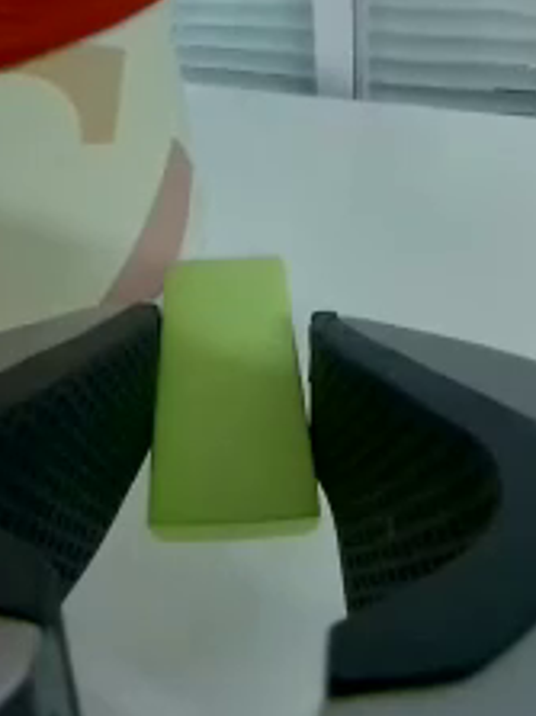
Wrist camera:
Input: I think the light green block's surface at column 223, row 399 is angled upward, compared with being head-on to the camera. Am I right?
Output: yes
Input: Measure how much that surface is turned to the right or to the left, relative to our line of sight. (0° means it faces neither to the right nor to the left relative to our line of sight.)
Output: 0 degrees
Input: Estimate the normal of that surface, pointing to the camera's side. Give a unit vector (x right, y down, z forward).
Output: x=0.06, y=-0.54, z=-0.84
